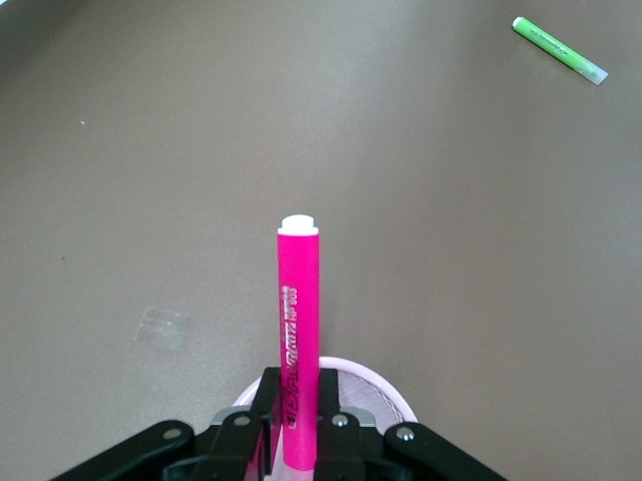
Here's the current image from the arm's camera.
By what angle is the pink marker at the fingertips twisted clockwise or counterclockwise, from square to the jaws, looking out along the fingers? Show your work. Ends: lower (x=300, y=470); upper (x=299, y=214)
Axis, upper to lower (right, down, forward): x=0.00, y=0.99, z=0.15
Fingers: x=0.01, y=-0.08, z=1.00
Result: 1 degree clockwise
